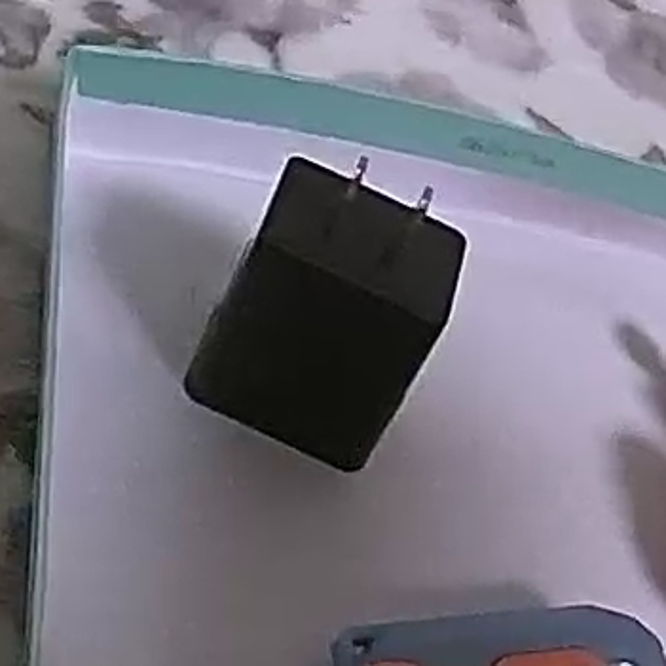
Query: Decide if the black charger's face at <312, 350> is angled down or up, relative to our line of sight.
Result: Down
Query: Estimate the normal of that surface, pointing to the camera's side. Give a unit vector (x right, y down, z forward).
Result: x=-0.22, y=0.67, z=-0.71
